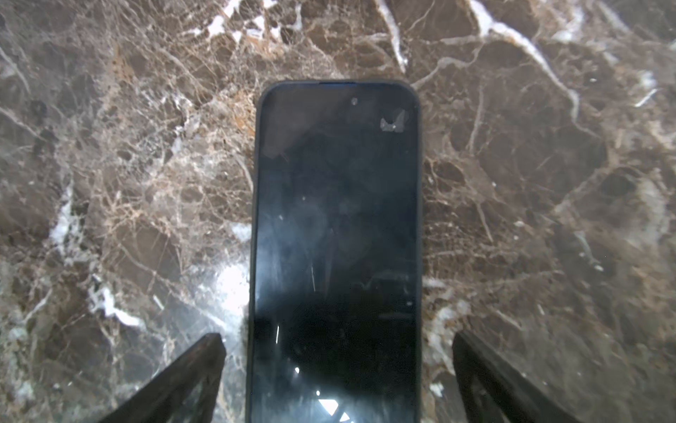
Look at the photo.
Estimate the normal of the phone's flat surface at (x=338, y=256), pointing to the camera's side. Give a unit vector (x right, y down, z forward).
(-0.04, -0.05, -1.00)

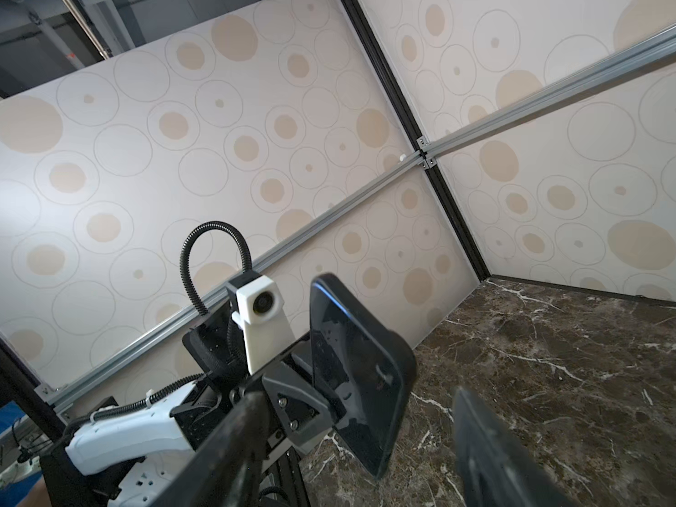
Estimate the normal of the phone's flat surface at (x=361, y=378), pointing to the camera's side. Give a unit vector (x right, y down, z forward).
(-0.76, 0.40, -0.52)

